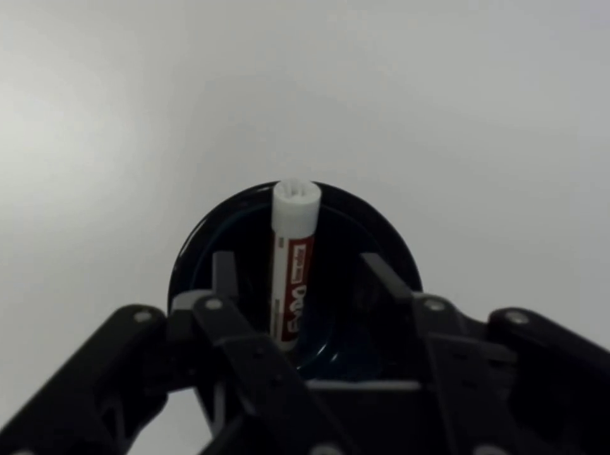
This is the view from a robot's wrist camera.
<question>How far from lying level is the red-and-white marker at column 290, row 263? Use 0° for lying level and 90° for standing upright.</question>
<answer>44 deg.</answer>
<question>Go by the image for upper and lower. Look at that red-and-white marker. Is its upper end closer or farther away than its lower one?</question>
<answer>Closer.</answer>
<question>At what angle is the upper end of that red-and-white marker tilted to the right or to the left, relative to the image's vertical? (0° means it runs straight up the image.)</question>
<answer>8 deg right.</answer>
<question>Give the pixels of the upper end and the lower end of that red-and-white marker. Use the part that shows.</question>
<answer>column 302, row 179 and column 278, row 349</answer>
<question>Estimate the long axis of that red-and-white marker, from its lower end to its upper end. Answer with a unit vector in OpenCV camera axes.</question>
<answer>(0.12, -0.83, -0.55)</answer>
